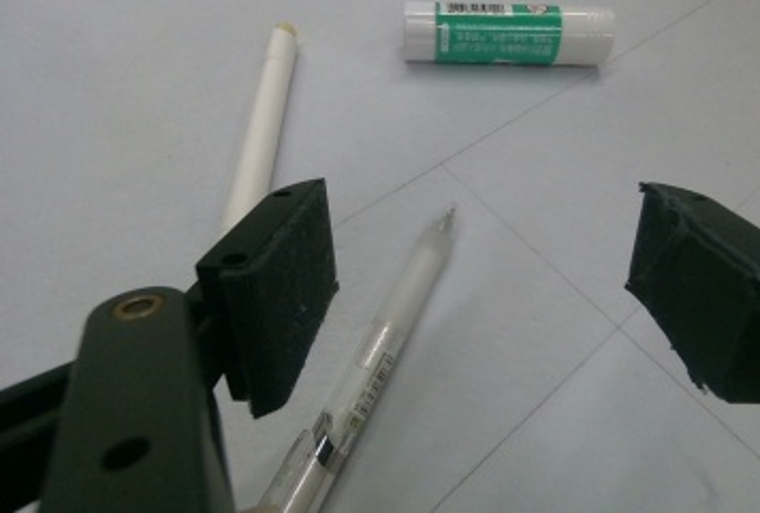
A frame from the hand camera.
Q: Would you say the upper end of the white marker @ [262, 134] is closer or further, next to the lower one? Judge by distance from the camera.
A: Further
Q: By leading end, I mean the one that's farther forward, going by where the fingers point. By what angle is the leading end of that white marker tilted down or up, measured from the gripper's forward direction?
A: 43 degrees up
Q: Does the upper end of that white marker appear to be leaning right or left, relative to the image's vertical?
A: Right
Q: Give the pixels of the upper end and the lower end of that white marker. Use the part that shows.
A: [289, 23] and [236, 239]
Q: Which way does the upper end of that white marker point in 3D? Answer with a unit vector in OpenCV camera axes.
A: (0.05, -0.87, 0.50)
